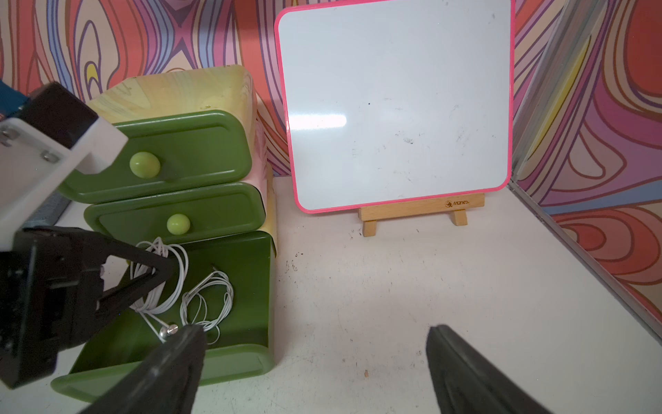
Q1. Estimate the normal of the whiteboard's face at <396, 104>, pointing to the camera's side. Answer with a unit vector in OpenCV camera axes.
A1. x=0.09, y=0.16, z=-0.98

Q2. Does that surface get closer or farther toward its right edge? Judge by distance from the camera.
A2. Farther.

